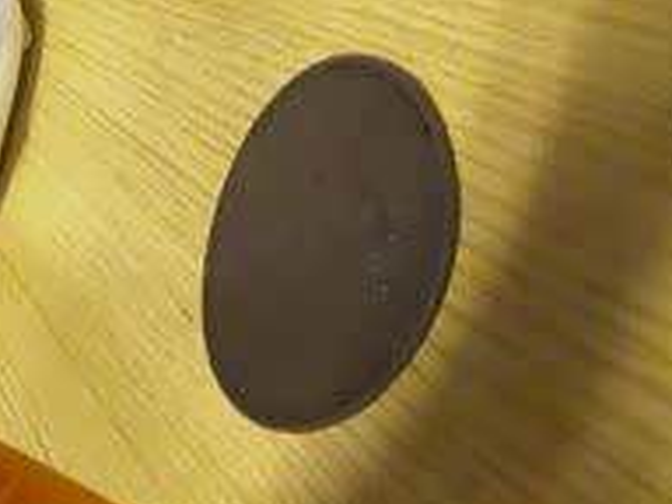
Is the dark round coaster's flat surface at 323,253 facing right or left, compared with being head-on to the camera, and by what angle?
left by 52 degrees
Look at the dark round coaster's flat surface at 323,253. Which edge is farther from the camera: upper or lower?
upper
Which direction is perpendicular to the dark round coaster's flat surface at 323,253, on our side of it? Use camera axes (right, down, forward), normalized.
[-0.78, -0.12, -0.62]
